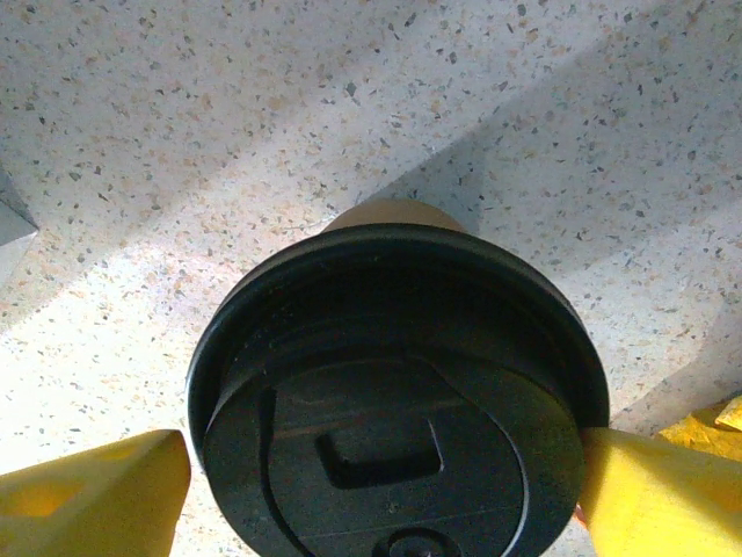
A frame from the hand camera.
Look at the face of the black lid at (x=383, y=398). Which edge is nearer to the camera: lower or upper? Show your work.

Normal (right, down, forward): x=-0.06, y=0.44, z=-0.90
Result: The upper edge.

